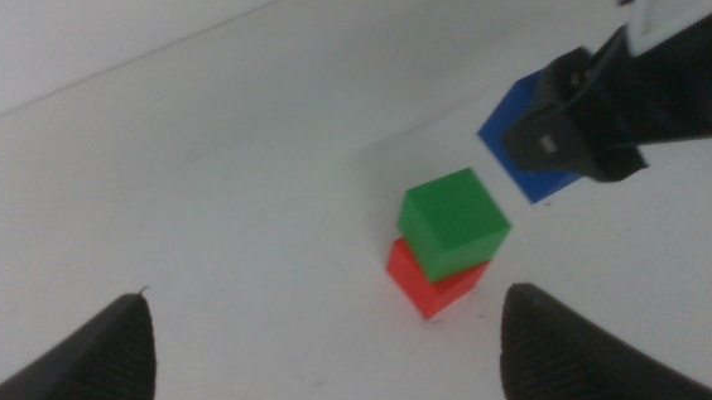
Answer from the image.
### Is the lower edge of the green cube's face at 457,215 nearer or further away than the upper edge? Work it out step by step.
Normal (right, down, forward): [0.04, -0.56, -0.82]
Result: Nearer

